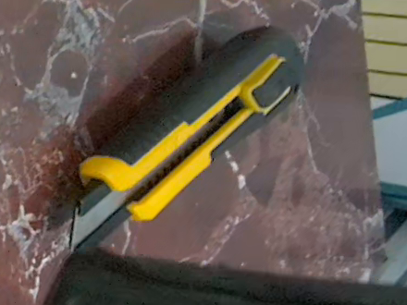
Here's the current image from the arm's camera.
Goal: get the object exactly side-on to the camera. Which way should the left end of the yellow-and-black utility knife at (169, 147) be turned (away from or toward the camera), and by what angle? turn it 49° away from the camera
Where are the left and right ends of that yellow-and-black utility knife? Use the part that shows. (64, 238) and (293, 38)
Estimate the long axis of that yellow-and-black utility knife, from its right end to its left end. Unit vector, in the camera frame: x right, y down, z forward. [-0.44, 0.49, -0.75]
